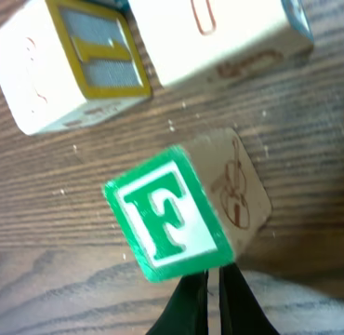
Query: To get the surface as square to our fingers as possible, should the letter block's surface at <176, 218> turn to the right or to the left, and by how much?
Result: turn it 23° to the right
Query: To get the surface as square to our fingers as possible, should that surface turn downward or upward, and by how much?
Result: turn it 10° downward
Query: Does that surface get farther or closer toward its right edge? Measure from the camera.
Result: closer
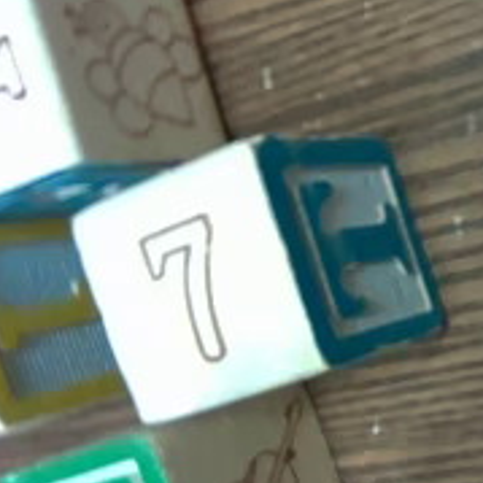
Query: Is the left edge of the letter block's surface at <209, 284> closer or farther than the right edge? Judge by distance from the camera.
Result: farther
